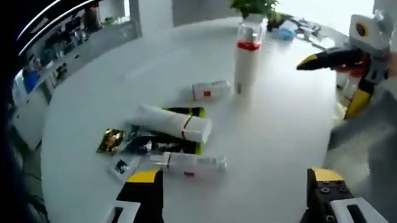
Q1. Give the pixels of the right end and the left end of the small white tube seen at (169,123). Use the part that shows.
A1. (210,133) and (129,111)

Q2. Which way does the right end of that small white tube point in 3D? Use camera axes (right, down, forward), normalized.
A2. (0.89, 0.17, -0.43)

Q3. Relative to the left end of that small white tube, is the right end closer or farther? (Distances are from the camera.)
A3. closer

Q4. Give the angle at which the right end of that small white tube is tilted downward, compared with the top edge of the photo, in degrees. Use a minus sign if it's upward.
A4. 15

